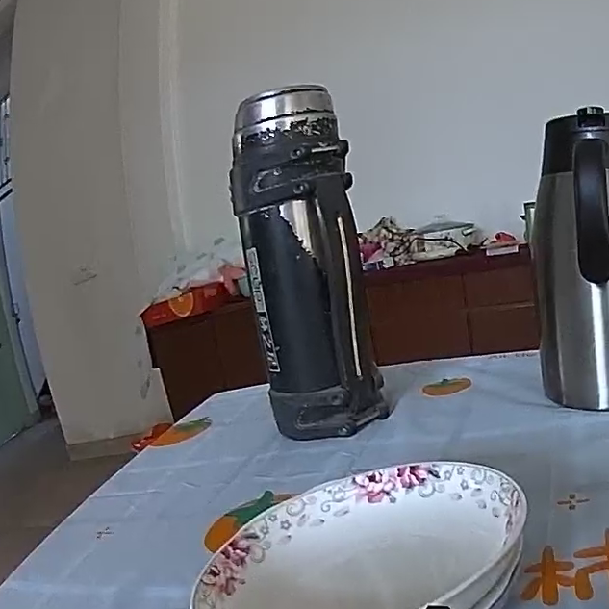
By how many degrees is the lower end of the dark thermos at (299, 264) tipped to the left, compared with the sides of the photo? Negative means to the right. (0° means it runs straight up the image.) -10
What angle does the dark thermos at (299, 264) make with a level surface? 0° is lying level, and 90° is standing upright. 88°.
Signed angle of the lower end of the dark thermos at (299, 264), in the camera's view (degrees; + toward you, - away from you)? -2
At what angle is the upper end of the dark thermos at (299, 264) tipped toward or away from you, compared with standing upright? 2° away.
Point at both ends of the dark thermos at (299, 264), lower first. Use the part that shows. (339, 439) and (277, 89)
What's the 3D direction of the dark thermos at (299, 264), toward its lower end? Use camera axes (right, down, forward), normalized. [0.23, 0.97, 0.09]
